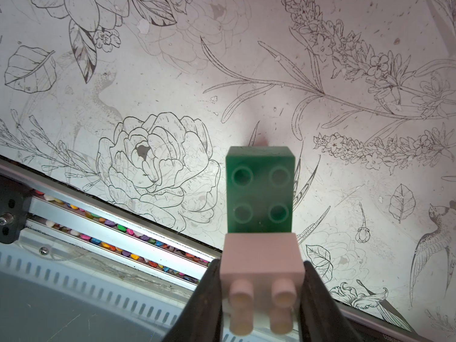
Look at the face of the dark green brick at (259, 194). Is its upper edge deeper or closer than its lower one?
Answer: Closer
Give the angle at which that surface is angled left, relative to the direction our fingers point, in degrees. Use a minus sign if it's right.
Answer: -4
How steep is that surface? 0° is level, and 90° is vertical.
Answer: 5 degrees
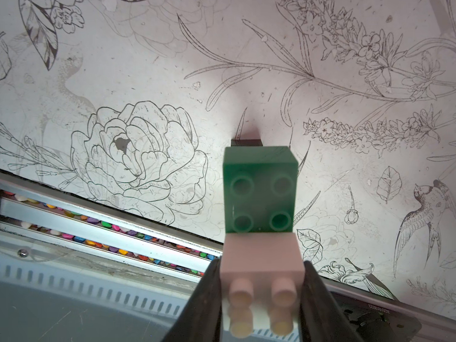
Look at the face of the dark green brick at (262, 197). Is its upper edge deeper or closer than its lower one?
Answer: Closer
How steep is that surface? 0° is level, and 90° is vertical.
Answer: 3 degrees
